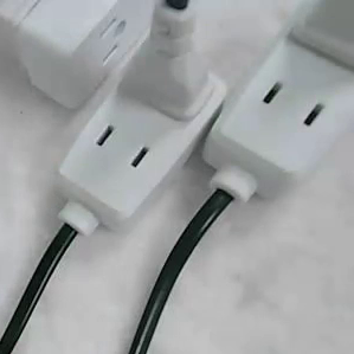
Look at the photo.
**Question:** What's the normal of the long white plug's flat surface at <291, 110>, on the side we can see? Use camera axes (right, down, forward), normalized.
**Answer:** x=-0.01, y=-0.24, z=-0.97

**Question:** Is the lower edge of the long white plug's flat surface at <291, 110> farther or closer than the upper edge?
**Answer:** Closer

